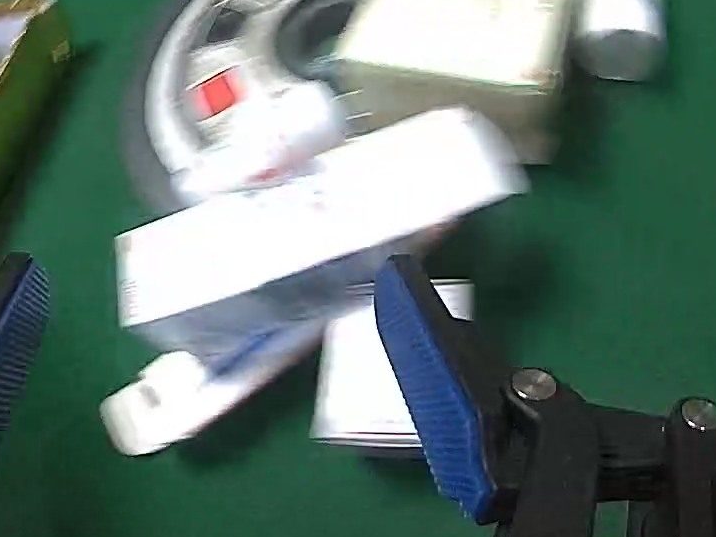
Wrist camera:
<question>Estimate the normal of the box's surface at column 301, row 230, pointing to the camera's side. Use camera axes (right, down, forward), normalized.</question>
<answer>(-0.22, -0.40, -0.89)</answer>
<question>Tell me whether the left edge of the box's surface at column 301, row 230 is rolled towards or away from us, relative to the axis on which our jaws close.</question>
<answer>Away</answer>
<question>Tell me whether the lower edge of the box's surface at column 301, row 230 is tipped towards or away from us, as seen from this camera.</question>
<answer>Towards</answer>
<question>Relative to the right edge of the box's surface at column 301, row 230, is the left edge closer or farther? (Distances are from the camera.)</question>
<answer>Farther</answer>
